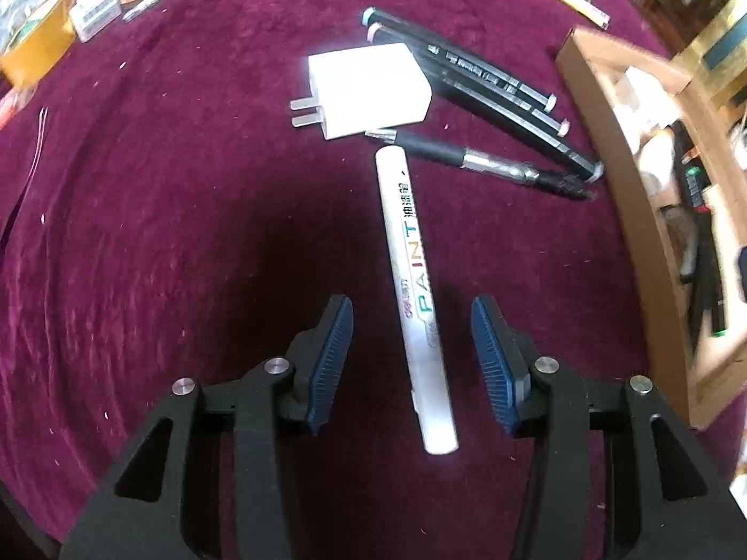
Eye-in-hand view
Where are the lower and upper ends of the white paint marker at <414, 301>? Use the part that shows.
<439, 454> and <390, 145>
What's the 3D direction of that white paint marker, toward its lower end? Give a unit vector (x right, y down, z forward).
[0.12, 0.98, -0.17]
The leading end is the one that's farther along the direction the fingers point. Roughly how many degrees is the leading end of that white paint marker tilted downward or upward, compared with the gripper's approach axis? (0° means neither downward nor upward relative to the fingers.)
54° up.
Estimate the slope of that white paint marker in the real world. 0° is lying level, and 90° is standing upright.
0°.
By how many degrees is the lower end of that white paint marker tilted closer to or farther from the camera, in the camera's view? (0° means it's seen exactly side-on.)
7° closer.
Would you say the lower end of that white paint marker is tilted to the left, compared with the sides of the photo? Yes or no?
No.
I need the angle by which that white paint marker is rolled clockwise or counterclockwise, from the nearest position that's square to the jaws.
11° CCW.
